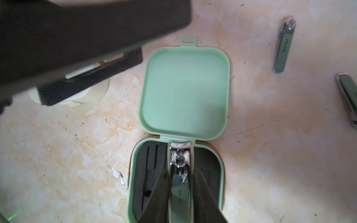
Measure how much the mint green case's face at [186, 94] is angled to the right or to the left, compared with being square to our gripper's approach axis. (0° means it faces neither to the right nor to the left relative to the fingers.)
to the left by 9 degrees

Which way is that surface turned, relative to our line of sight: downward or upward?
upward

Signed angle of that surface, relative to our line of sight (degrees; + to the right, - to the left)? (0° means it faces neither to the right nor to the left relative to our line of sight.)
-4

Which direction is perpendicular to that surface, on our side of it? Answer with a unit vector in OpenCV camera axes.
(-0.13, -0.10, -0.99)

